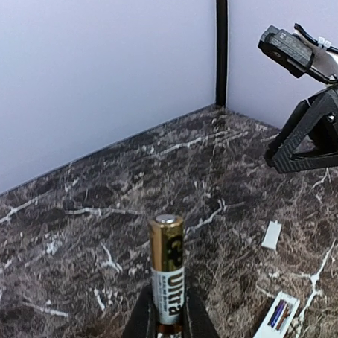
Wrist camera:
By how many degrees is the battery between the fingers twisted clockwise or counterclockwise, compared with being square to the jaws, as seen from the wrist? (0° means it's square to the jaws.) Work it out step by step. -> Ends: upper (168, 214); lower (169, 333)
Axis, lower to upper (right, down, forward): x=-0.01, y=-0.98, z=-0.20
Fingers: x=-0.01, y=-0.44, z=0.90
Result: 0 degrees.
